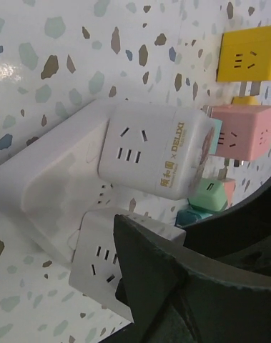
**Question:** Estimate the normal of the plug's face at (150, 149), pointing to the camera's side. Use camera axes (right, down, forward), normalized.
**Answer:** [-0.32, -0.02, -0.95]

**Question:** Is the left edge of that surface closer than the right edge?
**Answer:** no

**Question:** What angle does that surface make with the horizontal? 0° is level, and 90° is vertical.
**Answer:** 74 degrees

